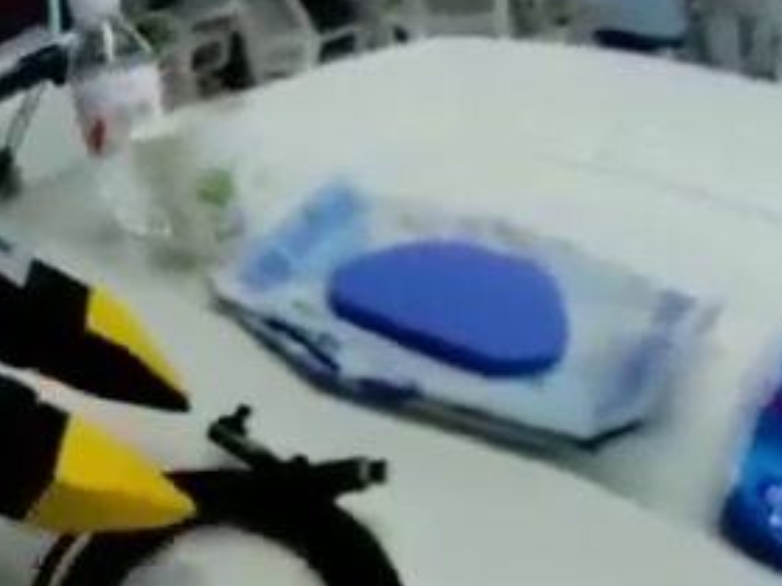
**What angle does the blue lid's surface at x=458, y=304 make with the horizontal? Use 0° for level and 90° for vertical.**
2 deg.

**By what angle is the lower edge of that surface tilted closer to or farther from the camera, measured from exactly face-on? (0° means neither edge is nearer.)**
55 deg closer.

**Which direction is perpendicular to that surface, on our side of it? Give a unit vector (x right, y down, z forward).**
[-0.12, -0.83, -0.55]

